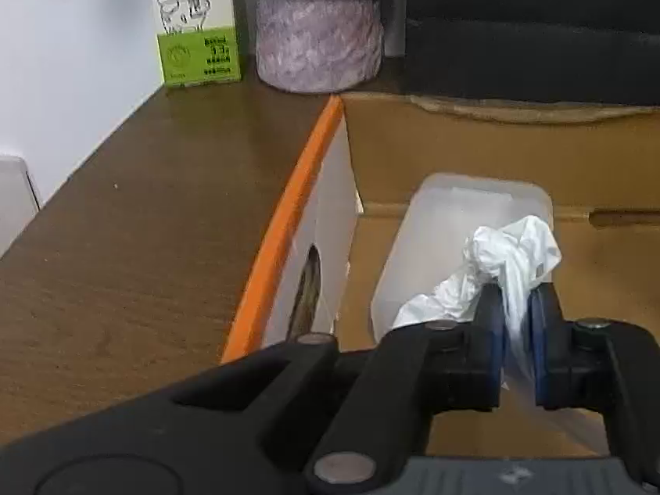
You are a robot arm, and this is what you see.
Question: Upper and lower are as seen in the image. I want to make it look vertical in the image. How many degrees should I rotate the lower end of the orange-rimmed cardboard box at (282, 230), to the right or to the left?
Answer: turn it right by 22°

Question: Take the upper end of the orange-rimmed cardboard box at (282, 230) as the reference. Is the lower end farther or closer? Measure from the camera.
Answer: closer

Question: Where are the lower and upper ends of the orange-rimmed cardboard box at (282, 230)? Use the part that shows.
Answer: (232, 365) and (339, 97)

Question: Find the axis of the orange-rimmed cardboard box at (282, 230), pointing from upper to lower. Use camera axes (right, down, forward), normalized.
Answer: (-0.19, 0.64, -0.75)

